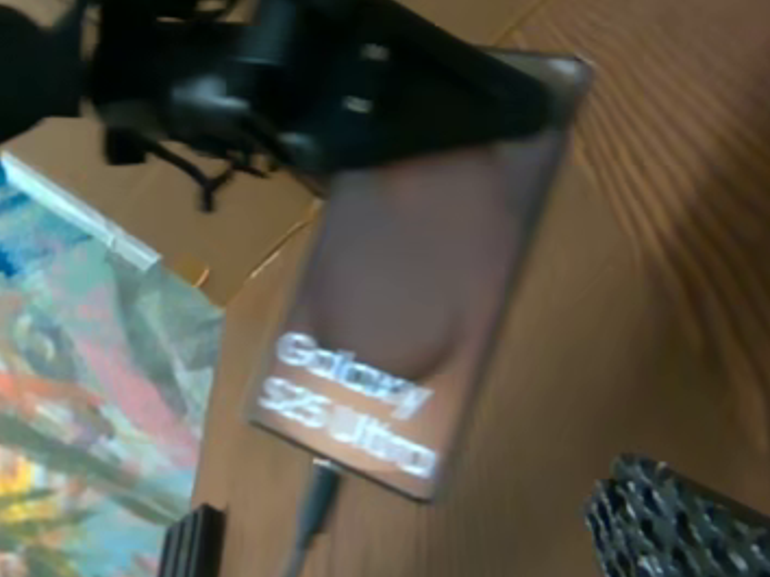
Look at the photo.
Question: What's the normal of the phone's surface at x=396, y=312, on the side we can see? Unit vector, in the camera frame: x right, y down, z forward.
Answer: [-0.23, -0.22, -0.95]

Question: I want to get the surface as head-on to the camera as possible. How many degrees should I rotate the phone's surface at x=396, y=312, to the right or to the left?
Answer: turn it right by 13 deg

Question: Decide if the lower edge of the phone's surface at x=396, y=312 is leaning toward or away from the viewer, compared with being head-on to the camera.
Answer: toward

